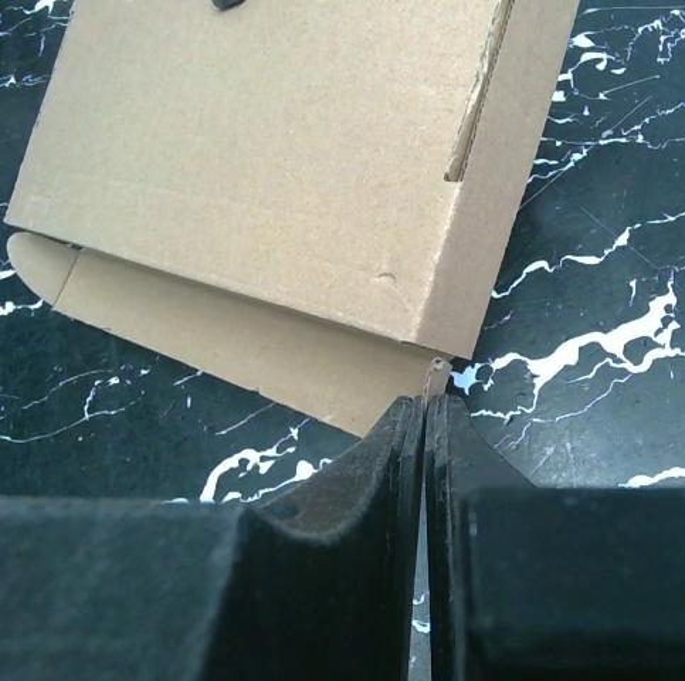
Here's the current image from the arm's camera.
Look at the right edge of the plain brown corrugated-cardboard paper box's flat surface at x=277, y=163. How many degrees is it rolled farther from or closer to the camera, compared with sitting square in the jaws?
27° closer
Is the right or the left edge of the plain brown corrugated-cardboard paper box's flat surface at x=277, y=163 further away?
left
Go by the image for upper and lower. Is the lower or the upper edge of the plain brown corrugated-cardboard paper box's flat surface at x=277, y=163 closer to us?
lower
